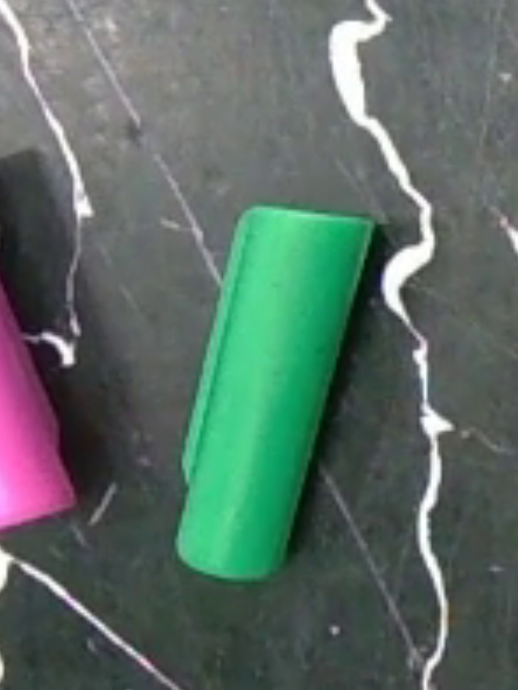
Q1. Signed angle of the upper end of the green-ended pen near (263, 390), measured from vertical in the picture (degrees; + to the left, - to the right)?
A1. -12

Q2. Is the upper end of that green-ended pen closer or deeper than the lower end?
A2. Closer.

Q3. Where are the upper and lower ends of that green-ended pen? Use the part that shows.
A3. (303, 202) and (223, 578)

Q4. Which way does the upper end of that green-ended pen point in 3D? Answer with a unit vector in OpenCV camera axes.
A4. x=0.20, y=-0.94, z=-0.28

